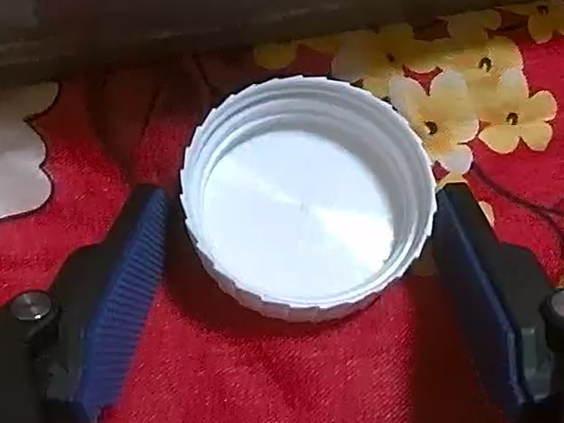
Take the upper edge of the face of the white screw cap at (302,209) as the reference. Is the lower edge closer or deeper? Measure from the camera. closer
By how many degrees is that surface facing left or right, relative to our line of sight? right by 4°
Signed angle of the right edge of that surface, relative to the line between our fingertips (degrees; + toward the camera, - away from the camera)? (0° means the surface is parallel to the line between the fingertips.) -4
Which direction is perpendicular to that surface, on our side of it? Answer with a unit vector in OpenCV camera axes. x=0.04, y=-0.32, z=-0.95
